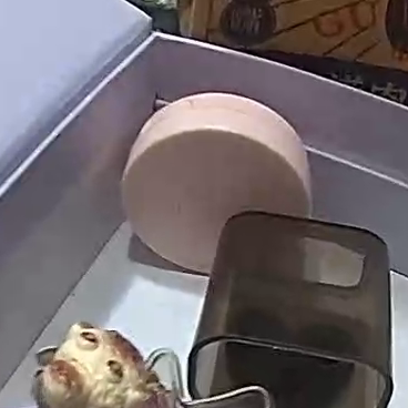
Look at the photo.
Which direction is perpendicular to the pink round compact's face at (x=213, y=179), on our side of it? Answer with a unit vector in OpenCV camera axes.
[-0.12, 0.54, -0.83]

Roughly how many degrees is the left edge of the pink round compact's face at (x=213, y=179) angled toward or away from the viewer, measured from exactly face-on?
8° away

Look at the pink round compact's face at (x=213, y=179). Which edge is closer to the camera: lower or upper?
upper

